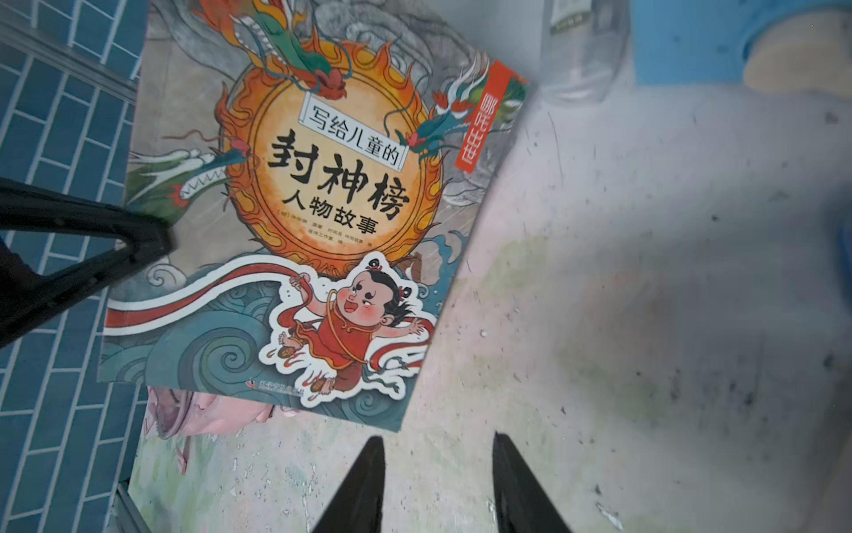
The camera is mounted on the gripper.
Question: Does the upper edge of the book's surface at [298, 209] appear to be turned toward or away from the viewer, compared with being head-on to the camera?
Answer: Toward.

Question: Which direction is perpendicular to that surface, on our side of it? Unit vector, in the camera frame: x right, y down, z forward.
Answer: [0.36, 0.30, -0.89]

